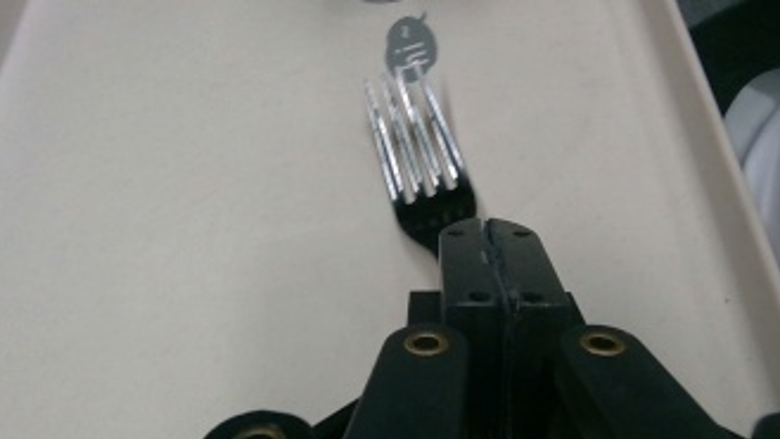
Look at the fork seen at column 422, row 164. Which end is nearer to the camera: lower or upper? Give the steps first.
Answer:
Ends: upper column 397, row 70; lower column 445, row 252
Axis, lower to upper (right, down, forward): (-0.17, -0.81, 0.55)
Result: The lower end
